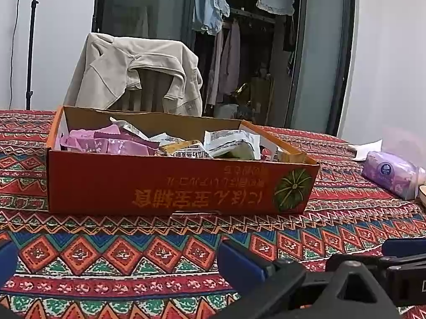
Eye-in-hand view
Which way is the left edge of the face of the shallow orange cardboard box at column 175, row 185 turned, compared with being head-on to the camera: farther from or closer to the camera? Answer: closer to the camera
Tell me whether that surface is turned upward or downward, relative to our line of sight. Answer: downward
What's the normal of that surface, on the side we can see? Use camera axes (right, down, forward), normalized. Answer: x=0.37, y=0.41, z=-0.83
